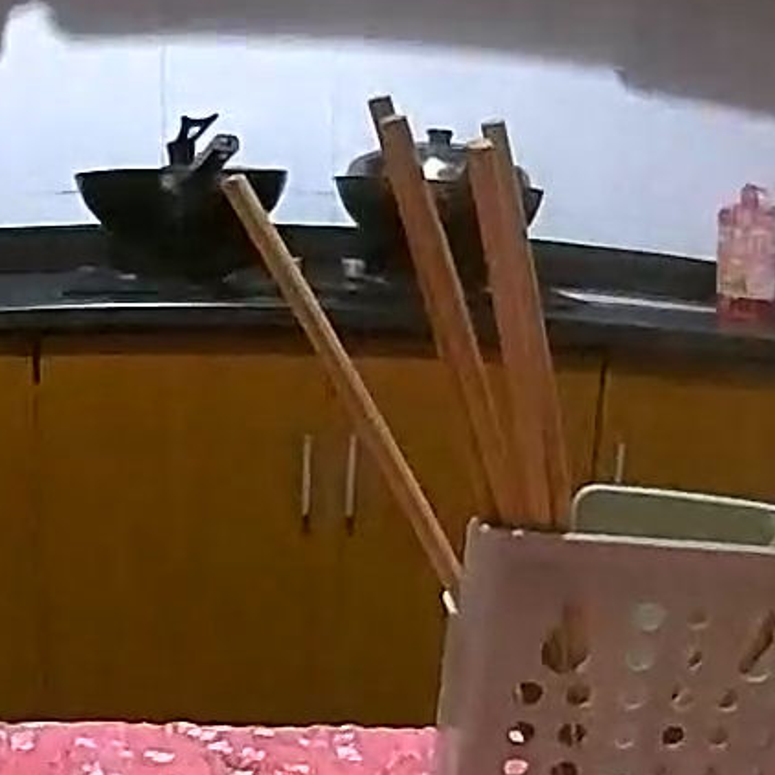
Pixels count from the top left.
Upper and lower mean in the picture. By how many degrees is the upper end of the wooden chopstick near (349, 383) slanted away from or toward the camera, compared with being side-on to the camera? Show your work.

Ends: upper (227, 175); lower (463, 597)
Axis, lower to upper (right, down, forward): (-0.46, -0.87, -0.16)
Result: toward by 8 deg

